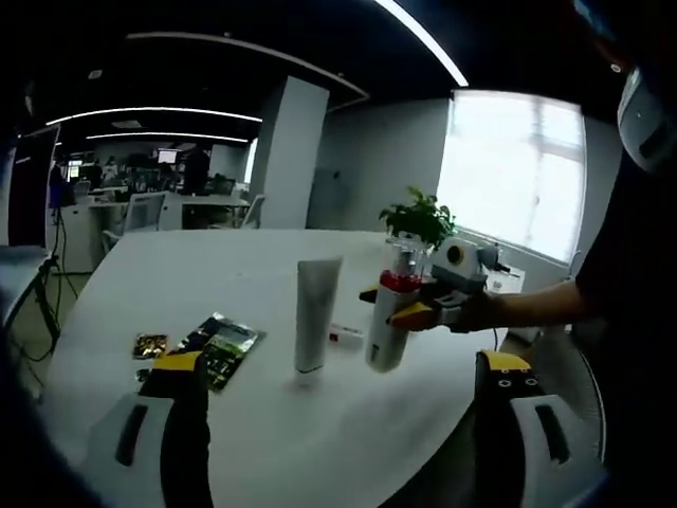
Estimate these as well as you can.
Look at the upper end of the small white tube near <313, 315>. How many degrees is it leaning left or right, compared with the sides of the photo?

right by 5°

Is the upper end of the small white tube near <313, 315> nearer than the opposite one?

yes

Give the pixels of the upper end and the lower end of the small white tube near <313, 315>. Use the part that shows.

<320, 254> and <308, 376>

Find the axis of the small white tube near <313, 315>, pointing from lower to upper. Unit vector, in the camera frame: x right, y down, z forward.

[0.13, -0.96, -0.24]

